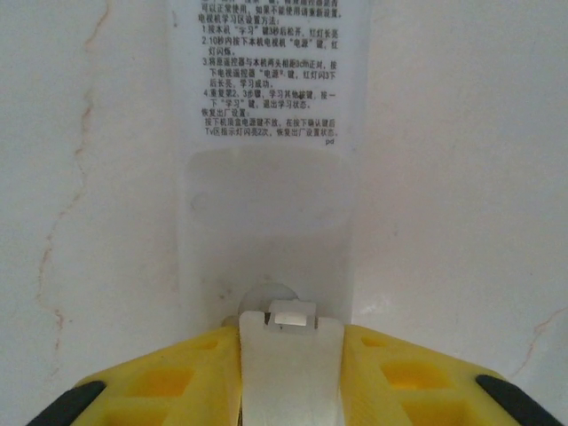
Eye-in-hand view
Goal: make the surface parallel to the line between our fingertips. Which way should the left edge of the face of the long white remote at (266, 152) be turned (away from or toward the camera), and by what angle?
Turn it 8° away from the camera.
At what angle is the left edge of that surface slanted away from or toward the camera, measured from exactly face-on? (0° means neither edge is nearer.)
5° toward the camera.
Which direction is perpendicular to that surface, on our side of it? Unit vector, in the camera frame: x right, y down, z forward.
[0.13, 0.22, -0.97]
